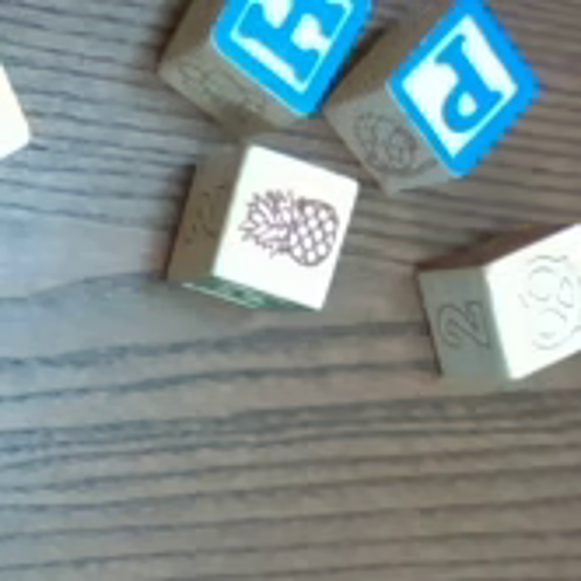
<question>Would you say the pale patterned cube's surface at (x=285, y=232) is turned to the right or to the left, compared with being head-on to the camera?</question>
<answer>Right.</answer>
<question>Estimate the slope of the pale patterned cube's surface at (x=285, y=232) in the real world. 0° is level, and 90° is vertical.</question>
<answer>0 degrees.</answer>
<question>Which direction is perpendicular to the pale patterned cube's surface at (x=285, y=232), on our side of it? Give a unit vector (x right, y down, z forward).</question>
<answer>x=0.47, y=-0.03, z=-0.88</answer>
